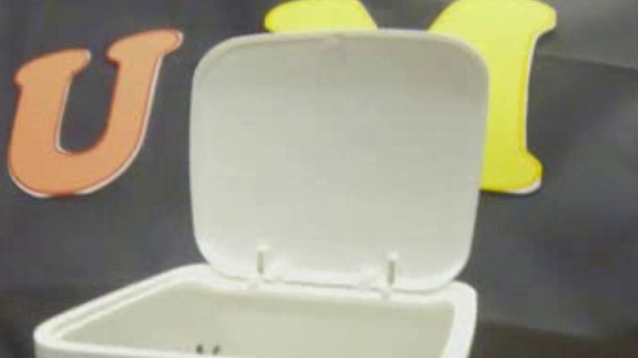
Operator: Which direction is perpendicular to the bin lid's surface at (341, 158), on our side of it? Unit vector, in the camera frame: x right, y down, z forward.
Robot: (-0.28, 0.06, -0.96)
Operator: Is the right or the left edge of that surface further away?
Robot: The left edge
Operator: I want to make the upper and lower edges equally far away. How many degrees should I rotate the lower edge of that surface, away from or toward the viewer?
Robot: Turn it 1 deg toward the viewer
